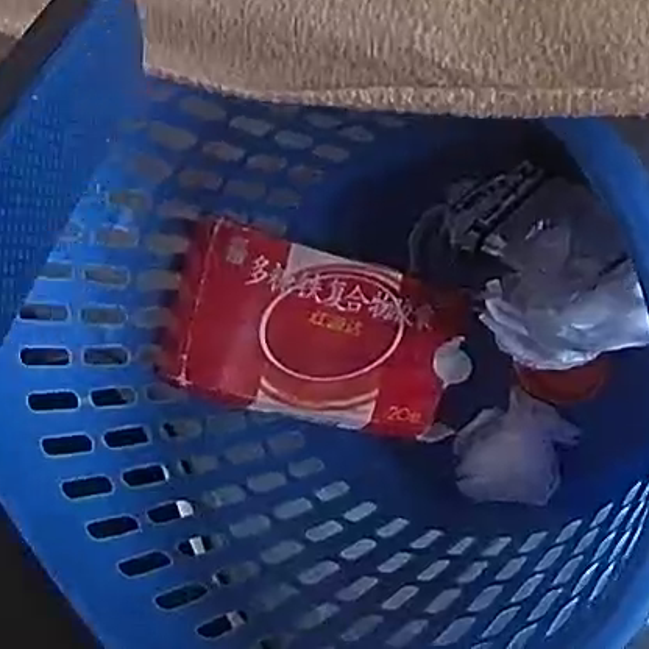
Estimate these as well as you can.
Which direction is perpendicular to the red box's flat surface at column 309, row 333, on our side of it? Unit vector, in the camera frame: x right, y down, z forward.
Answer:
[0.51, 0.12, -0.85]
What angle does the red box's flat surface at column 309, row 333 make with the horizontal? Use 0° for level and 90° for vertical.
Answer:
58°
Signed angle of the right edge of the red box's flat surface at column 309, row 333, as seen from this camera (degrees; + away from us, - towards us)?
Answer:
30
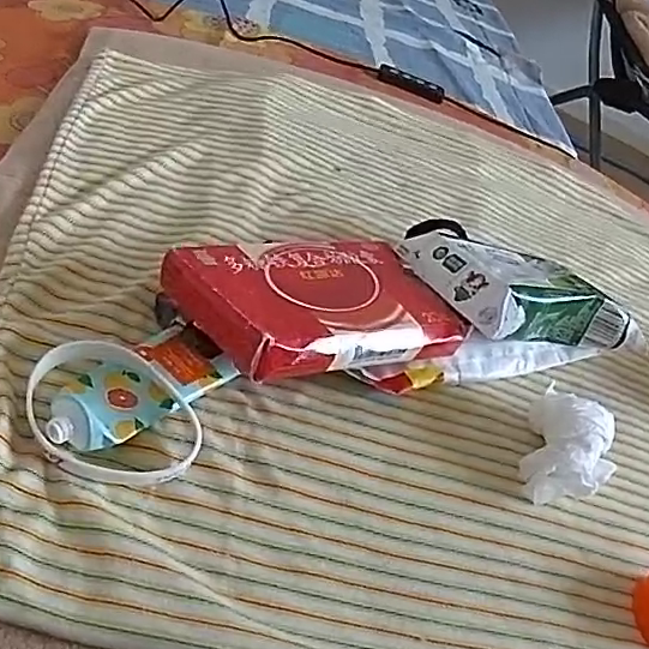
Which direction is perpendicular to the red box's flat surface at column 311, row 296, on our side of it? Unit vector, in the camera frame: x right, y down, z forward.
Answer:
[0.36, -0.81, -0.47]
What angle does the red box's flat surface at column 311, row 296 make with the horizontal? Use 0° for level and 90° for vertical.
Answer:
11°
